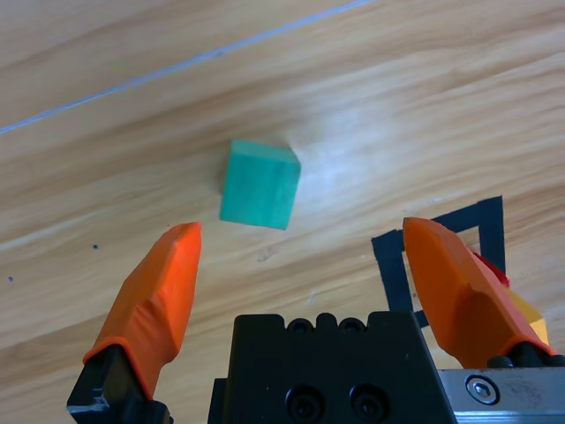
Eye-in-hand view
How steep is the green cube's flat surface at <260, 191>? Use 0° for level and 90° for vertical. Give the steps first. Normal (right, down, forward): x=0.10, y=0.38, z=-0.92
Up: x=0.10, y=0.38, z=-0.92
Result: 0 deg
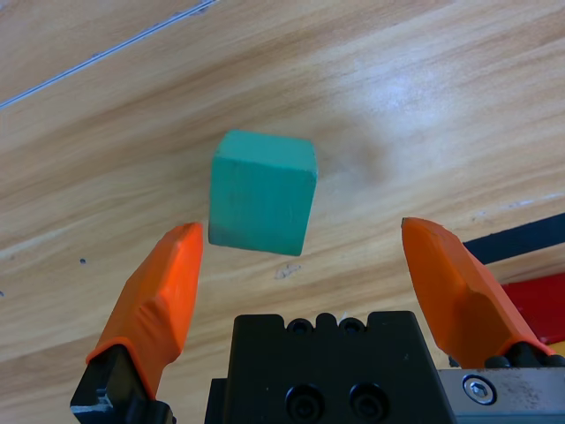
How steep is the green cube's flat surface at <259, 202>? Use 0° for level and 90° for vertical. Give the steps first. Normal (right, down, forward): x=-0.03, y=0.47, z=-0.88
Up: x=-0.03, y=0.47, z=-0.88
Result: 0 deg
